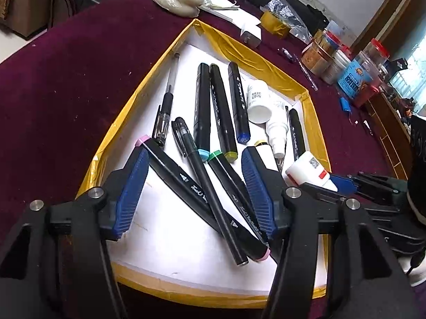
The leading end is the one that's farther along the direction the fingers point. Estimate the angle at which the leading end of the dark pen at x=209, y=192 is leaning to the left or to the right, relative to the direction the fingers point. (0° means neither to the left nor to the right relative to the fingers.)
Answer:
23° to the left
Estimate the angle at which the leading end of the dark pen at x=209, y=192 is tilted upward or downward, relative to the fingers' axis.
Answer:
26° upward
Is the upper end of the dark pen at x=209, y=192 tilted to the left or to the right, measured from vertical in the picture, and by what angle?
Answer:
25° to the left
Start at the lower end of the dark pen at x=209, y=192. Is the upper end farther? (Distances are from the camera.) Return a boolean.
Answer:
true
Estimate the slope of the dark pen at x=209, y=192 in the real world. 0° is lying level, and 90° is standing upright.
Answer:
11°
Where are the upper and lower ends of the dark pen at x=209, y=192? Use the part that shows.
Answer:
x=175, y=118 and x=244, y=264
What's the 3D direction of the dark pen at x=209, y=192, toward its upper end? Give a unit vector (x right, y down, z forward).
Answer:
(-0.41, -0.79, 0.45)
